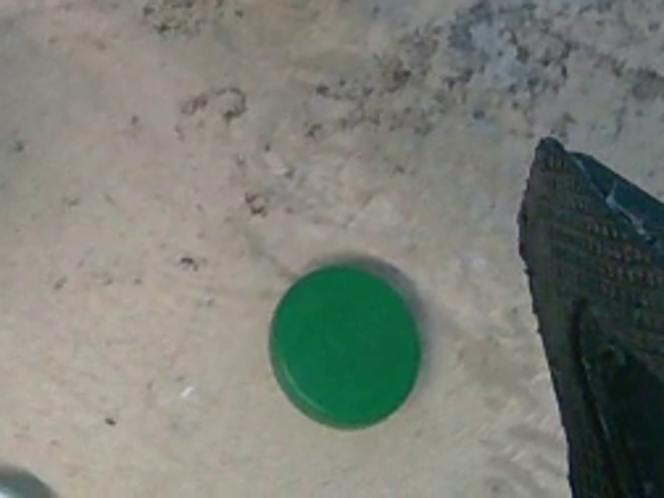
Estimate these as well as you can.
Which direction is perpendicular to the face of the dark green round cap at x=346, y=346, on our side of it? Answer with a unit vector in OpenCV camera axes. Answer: (0.10, -0.16, -0.98)
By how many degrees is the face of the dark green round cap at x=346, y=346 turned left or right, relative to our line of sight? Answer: 6 degrees right
